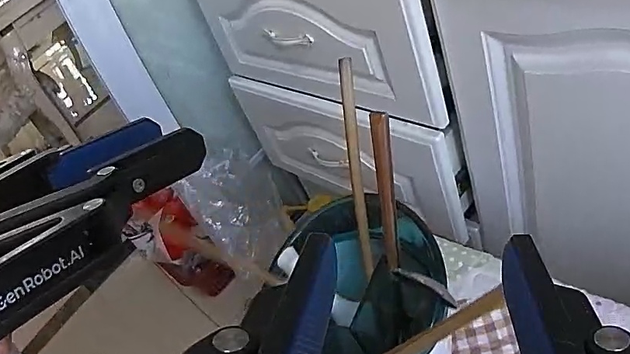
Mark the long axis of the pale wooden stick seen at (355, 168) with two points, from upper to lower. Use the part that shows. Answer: (343, 57) and (369, 278)
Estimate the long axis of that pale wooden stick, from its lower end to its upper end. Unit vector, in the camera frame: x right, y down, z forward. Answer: [-0.13, -0.95, -0.29]
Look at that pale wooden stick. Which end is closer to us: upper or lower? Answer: the upper end
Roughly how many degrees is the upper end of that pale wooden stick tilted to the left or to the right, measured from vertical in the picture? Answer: to the left by 7°
